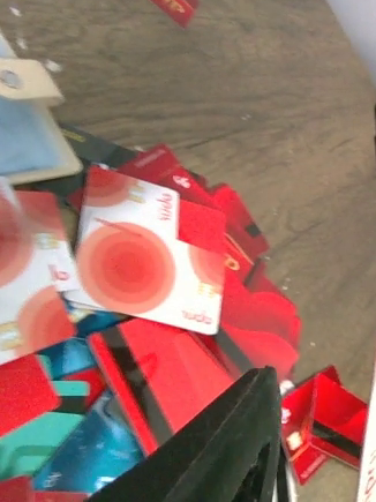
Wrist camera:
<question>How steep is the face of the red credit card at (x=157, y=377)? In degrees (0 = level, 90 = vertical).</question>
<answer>4 degrees</answer>
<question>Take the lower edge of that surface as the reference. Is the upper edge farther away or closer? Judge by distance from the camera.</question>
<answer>Farther away</answer>
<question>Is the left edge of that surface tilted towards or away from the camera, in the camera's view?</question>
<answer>Towards</answer>
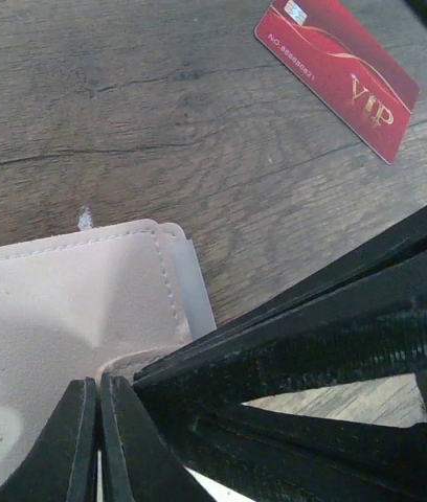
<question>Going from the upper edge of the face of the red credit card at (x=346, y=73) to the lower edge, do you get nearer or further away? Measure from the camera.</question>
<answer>Nearer</answer>
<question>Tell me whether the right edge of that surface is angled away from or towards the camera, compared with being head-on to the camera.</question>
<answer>Away</answer>
